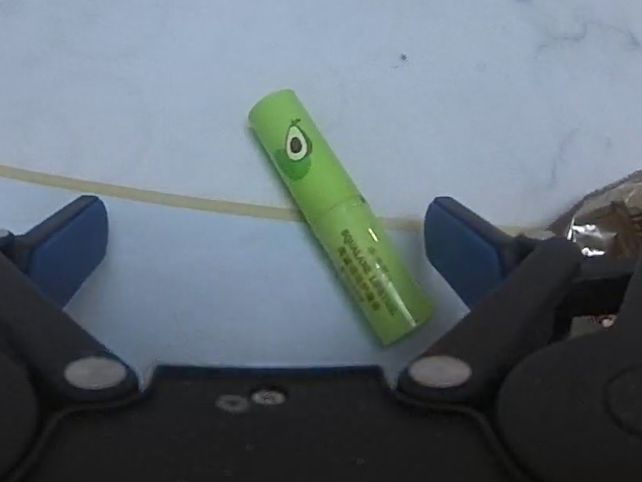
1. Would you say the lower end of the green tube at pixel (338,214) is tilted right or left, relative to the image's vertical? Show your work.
Ends: lower (410,331); upper (266,96)
Result: right
